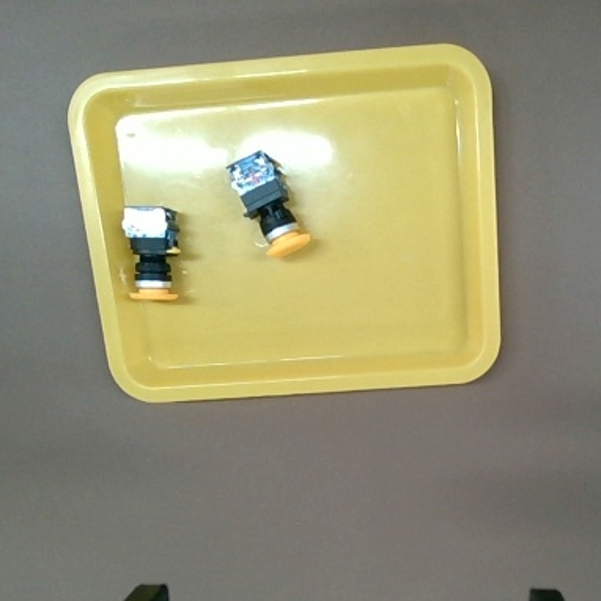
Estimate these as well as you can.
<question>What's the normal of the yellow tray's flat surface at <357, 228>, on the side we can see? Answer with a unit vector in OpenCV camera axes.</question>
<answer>[-0.18, 0.09, -0.98]</answer>
